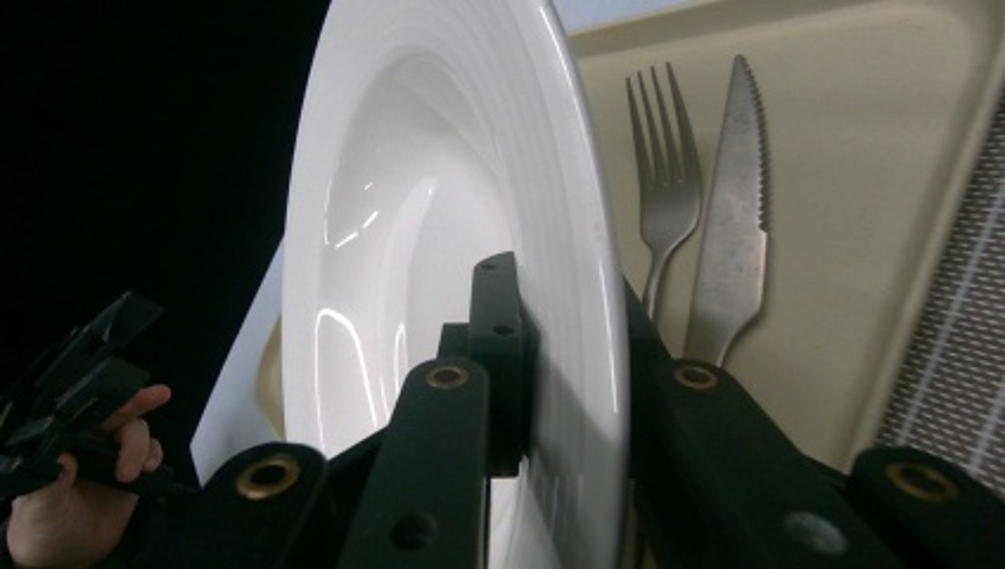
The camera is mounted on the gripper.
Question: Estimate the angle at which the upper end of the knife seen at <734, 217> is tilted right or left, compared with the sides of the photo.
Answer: right by 5 degrees

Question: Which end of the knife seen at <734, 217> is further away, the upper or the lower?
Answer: upper

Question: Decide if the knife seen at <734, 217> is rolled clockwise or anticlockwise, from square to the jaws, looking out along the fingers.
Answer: clockwise

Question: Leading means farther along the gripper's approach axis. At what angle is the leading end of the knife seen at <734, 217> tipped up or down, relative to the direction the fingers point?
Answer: up by 58 degrees

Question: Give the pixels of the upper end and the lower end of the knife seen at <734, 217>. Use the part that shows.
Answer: <749, 55> and <720, 366>

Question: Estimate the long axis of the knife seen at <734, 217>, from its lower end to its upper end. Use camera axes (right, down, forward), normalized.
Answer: x=0.20, y=-0.95, z=0.26

